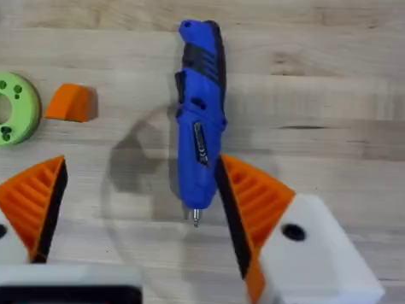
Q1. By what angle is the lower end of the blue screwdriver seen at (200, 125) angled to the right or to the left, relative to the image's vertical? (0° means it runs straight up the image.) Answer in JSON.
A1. {"direction": "left", "degrees": 2}

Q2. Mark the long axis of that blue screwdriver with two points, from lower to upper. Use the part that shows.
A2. (196, 226) and (204, 19)

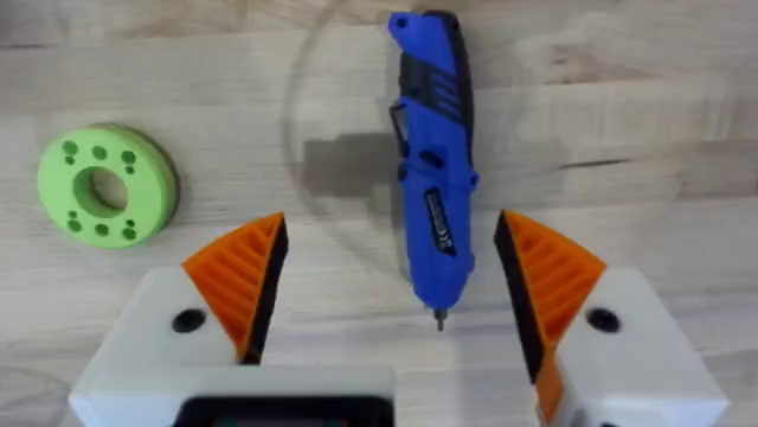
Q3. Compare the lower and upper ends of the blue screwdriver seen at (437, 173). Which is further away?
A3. Lower

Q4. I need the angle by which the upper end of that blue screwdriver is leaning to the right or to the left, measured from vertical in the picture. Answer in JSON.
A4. {"direction": "left", "degrees": 2}

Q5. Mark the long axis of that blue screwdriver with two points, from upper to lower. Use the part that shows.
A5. (430, 8) and (443, 330)

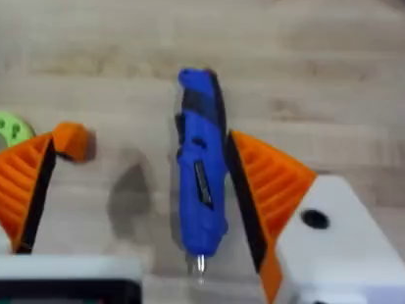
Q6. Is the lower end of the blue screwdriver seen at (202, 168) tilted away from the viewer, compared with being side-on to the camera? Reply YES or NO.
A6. NO

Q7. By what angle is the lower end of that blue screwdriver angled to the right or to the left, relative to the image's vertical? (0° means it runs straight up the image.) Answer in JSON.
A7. {"direction": "none", "degrees": 0}

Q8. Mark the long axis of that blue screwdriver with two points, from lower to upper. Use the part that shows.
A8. (201, 275) and (202, 68)

